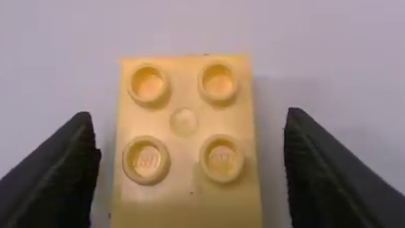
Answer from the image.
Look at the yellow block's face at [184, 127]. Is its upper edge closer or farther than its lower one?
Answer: farther
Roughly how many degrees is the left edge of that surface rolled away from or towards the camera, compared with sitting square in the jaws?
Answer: 4° away
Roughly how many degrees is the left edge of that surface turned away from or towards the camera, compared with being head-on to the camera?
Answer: 5° away
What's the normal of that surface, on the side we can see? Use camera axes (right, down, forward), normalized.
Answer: [-0.05, -0.19, -0.98]
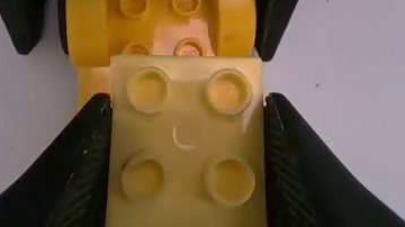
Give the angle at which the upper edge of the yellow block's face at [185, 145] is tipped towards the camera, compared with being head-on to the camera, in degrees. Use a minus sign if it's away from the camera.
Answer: 0
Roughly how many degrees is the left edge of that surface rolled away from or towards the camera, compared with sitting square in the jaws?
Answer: 1° towards
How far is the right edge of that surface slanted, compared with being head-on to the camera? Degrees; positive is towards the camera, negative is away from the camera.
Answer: -1
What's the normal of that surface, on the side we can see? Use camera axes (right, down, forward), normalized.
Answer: [0.06, -0.06, -1.00]
